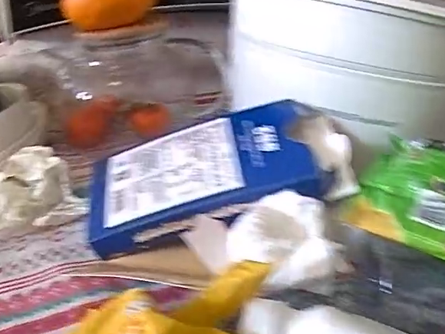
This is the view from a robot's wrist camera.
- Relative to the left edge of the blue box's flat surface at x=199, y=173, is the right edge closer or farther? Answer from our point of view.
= Closer.
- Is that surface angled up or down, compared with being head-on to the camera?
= Up.
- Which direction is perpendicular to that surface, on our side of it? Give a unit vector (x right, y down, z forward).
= [-0.26, -0.70, -0.67]
